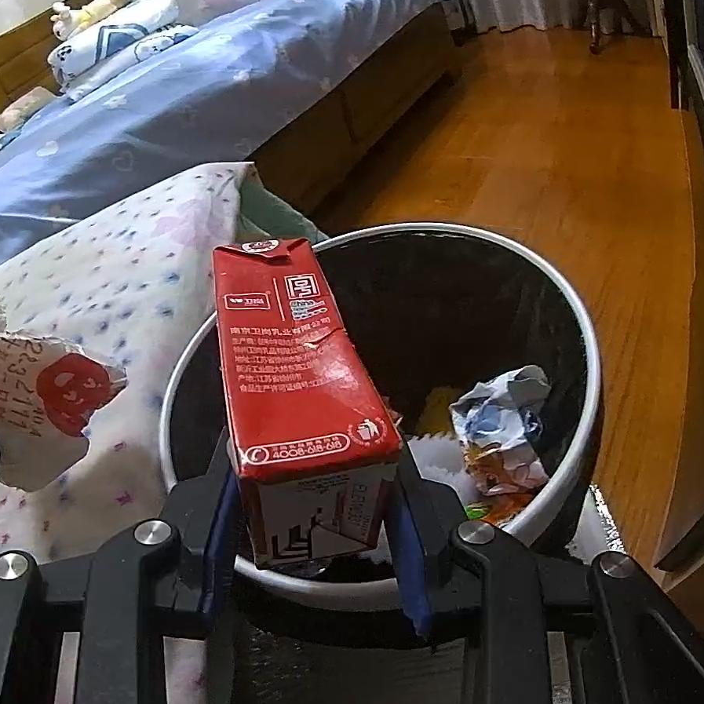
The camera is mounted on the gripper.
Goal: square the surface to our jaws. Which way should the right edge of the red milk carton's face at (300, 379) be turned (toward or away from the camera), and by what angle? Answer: turn it 4 degrees away from the camera
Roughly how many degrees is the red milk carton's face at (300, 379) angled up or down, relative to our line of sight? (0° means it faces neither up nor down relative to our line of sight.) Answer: 45 degrees up
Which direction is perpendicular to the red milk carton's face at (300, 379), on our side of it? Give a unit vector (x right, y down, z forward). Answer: [0.00, -0.74, -0.67]
